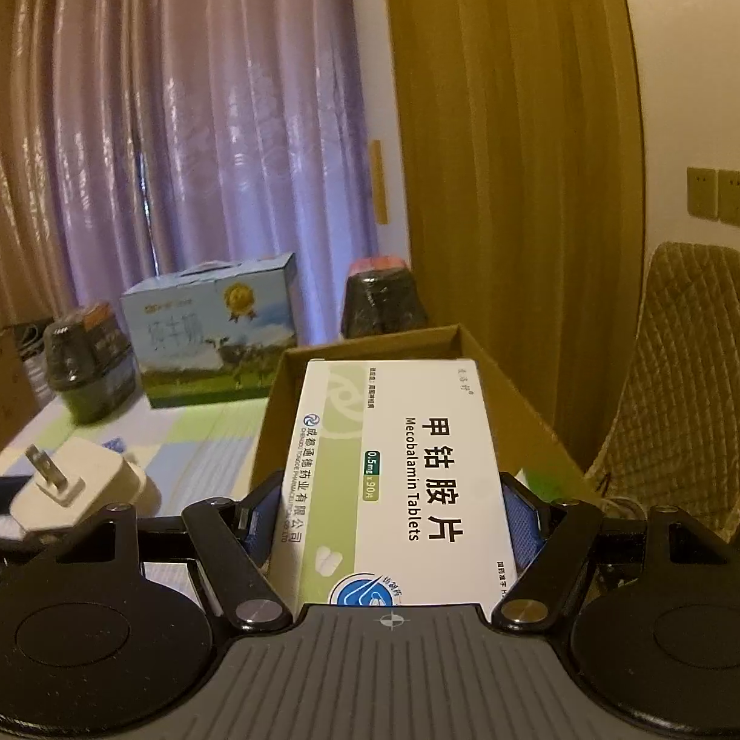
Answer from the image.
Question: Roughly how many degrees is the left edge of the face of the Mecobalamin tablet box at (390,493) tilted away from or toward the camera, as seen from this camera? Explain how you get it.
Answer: Normal (right, down, forward): x=-0.04, y=-0.78, z=-0.63
Result: 1° away from the camera

